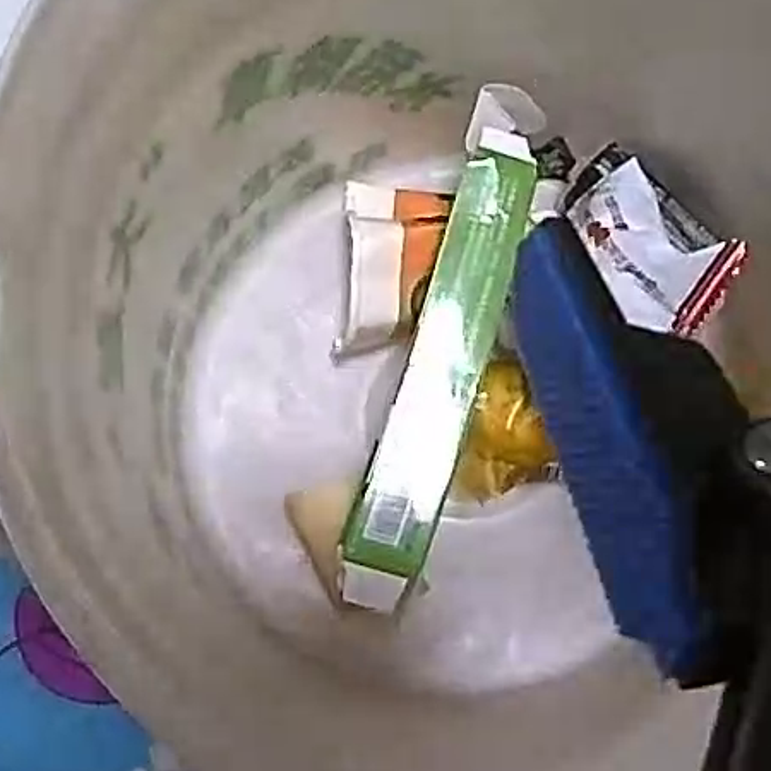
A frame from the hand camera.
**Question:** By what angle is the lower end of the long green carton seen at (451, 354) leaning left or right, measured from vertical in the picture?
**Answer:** Left by 15 degrees.

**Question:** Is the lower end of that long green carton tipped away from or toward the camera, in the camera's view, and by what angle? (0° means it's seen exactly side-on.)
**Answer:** Toward by 3 degrees.

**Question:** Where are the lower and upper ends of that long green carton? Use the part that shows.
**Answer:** (372, 615) and (516, 87)

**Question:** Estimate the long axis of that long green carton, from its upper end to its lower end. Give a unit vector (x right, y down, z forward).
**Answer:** [-0.26, 0.97, 0.00]

